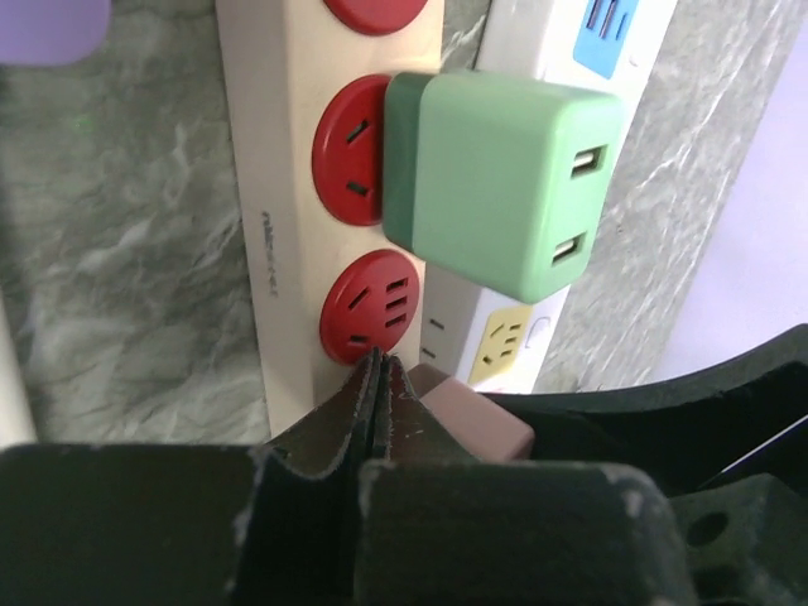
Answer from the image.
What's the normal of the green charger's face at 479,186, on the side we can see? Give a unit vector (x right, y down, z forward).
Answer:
x=-0.70, y=0.33, z=-0.64
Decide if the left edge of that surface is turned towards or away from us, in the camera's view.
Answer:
away
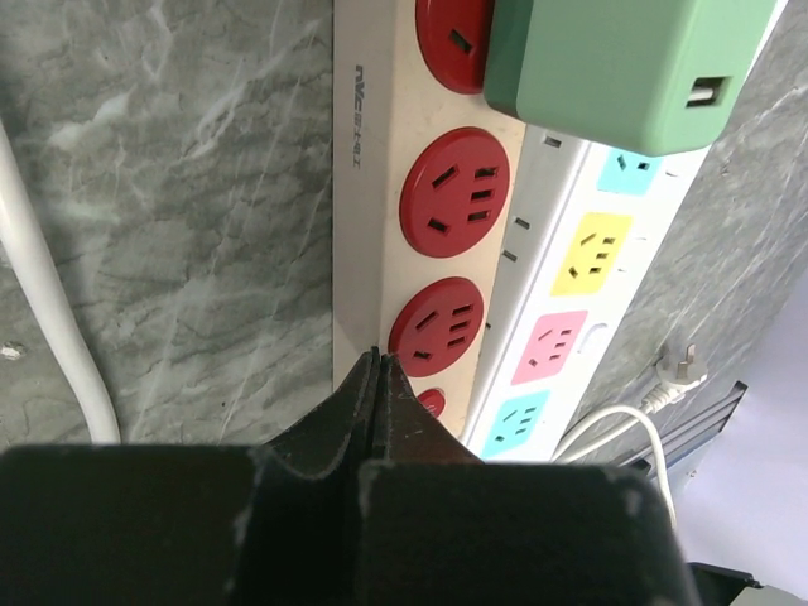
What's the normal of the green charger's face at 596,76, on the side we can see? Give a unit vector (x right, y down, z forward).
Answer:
x=-0.83, y=0.28, z=-0.48
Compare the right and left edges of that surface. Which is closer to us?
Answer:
right
